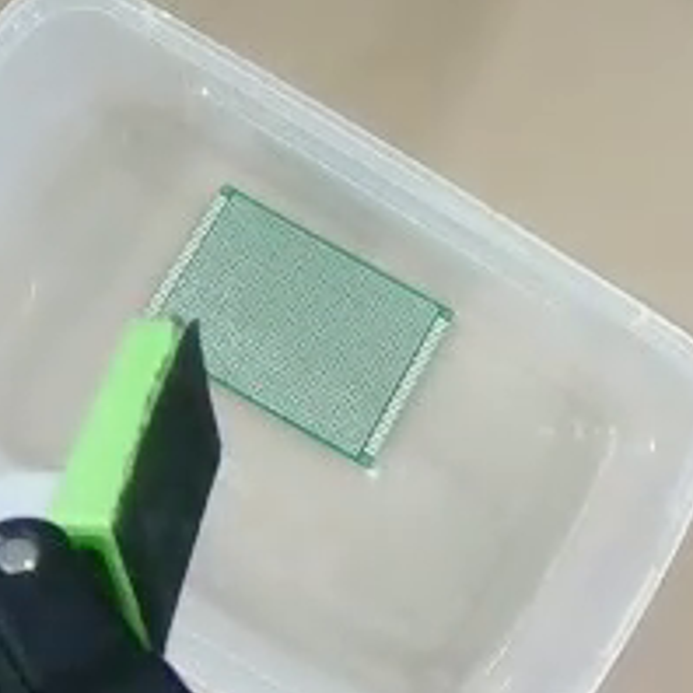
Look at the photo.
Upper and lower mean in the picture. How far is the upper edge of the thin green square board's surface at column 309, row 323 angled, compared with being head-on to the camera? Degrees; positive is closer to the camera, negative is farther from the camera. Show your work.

Normal (right, down, forward): (-0.02, -0.10, -0.99)
Result: -7

